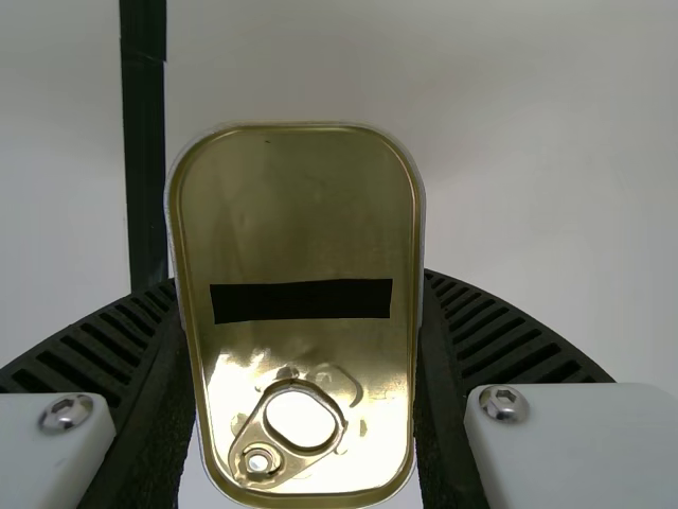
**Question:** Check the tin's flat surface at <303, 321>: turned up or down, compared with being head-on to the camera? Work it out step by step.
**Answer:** Normal (right, down, forward): (0.02, 0.17, -0.98)
Result: down

